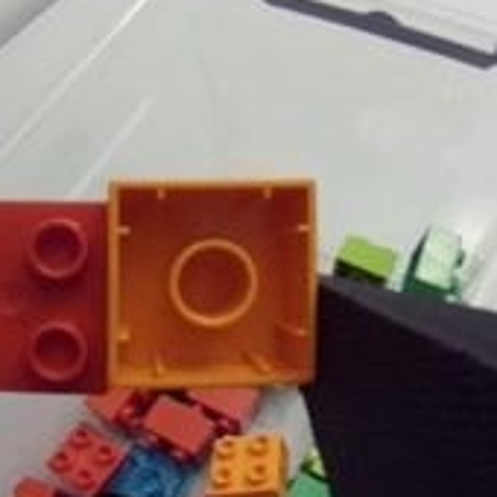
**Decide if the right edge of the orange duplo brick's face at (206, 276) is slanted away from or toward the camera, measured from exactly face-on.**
Away

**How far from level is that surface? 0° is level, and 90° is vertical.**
37°

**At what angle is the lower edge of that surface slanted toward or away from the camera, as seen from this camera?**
7° away

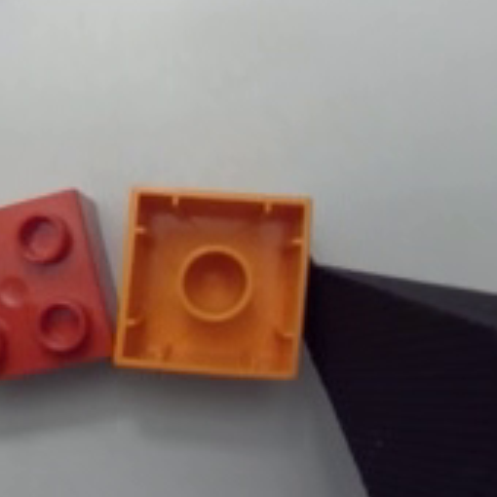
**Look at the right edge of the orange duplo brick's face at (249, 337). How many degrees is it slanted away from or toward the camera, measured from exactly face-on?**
3° away

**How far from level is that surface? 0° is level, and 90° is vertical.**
6°

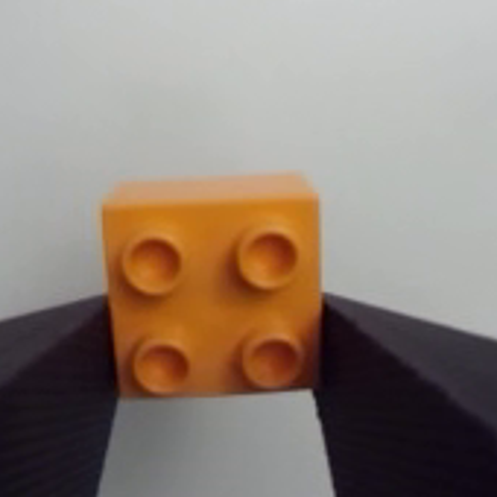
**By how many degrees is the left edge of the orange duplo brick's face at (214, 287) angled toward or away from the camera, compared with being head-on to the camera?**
1° toward

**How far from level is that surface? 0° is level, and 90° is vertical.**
4°

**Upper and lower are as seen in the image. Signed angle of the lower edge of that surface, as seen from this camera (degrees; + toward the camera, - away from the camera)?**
-15

